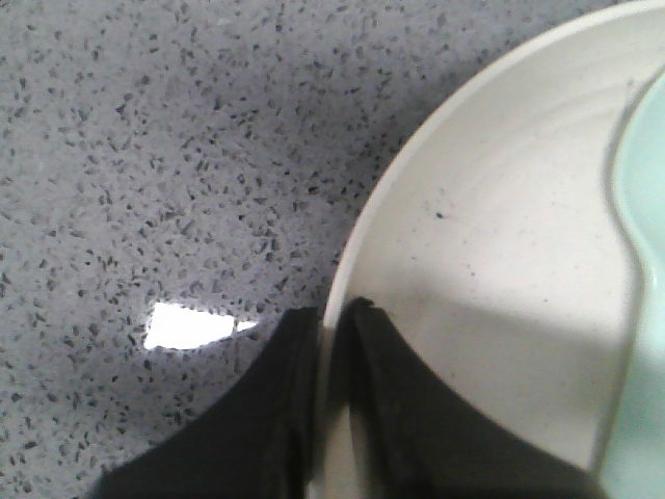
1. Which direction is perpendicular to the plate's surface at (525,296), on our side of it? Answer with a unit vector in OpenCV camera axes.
x=0.04, y=0.05, z=-1.00
